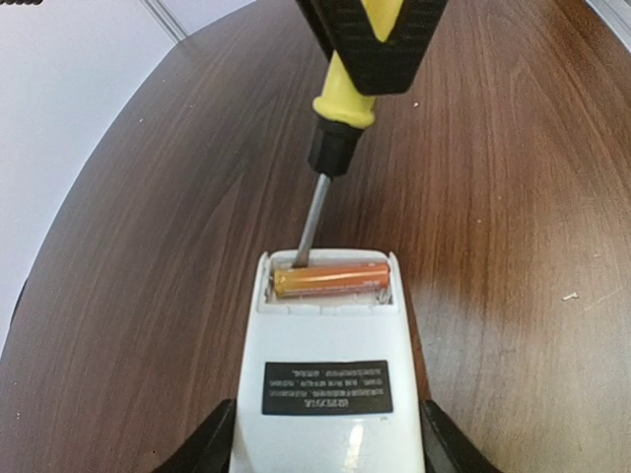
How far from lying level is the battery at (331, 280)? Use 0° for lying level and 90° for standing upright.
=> 23°
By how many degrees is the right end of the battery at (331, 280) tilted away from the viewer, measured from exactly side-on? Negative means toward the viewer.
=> 2
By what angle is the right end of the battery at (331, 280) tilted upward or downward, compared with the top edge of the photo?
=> upward by 4°
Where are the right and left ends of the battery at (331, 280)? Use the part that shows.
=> (389, 275) and (274, 284)
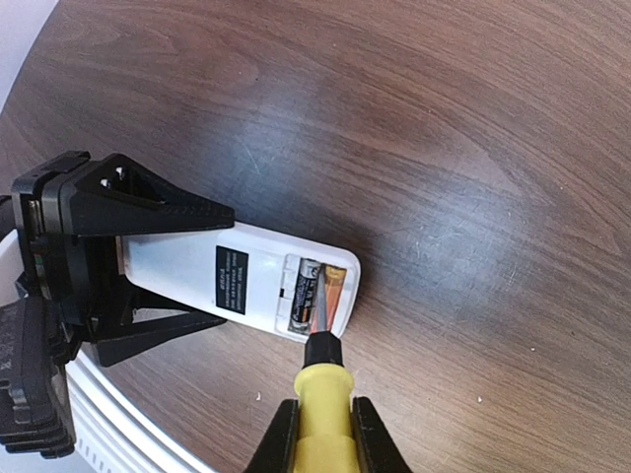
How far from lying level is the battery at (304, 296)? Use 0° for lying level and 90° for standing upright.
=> 20°
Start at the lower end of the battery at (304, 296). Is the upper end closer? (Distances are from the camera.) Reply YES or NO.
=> YES
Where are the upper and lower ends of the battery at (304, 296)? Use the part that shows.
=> (310, 259) and (299, 332)
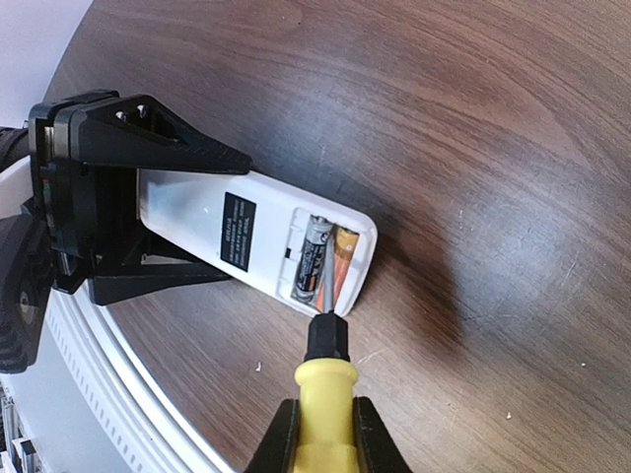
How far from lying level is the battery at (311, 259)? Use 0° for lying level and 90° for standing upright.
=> 23°
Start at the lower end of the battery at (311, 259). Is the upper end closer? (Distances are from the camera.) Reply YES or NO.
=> YES
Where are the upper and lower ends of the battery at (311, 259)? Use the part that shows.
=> (321, 217) and (302, 301)
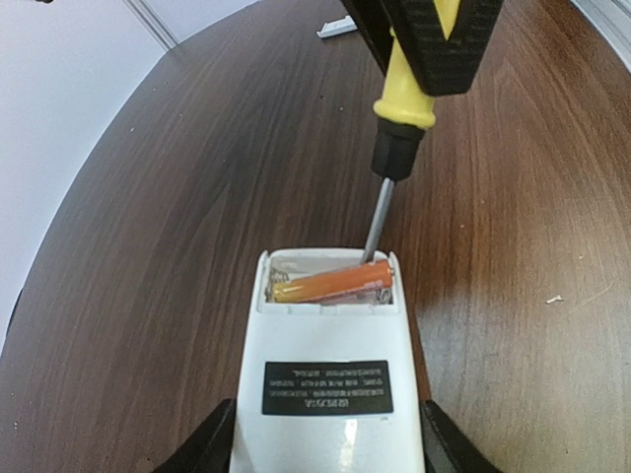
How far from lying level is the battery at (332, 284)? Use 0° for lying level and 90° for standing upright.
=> 22°
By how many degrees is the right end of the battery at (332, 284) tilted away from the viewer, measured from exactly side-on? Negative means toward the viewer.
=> 5
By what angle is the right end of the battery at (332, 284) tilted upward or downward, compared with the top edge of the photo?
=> upward by 11°
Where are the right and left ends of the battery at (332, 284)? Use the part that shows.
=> (391, 272) and (273, 296)
